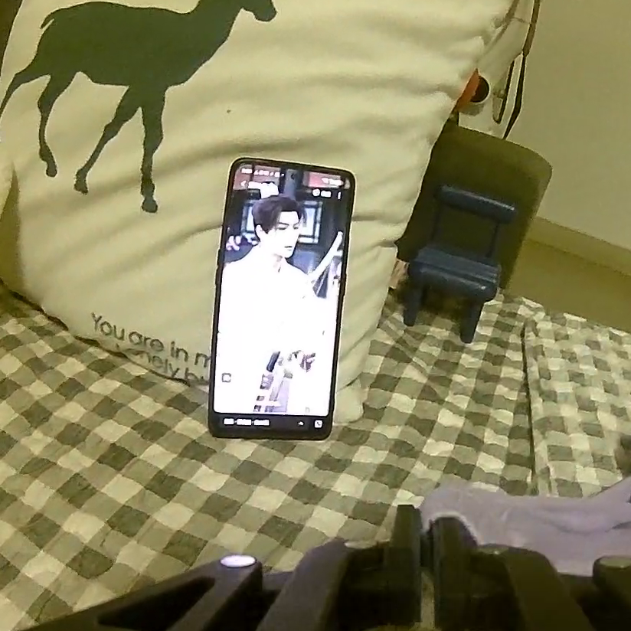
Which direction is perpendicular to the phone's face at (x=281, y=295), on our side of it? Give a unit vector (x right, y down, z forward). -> (0.21, 0.04, -0.98)
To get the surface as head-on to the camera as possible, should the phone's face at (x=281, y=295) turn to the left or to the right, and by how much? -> turn it left by 9 degrees
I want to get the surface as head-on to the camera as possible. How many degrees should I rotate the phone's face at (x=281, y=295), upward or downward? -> 0 degrees
